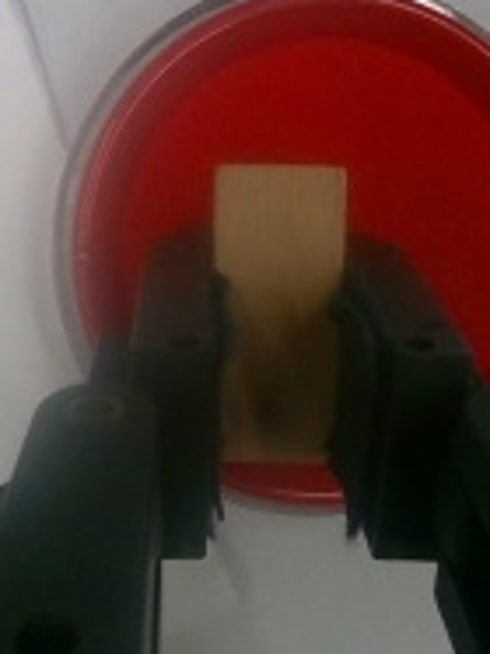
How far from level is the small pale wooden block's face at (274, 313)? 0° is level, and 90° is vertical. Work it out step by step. Normal (right, down, forward): x=0.07, y=0.18, z=-0.98
Up: x=0.17, y=0.15, z=-0.97
Result: 6 degrees
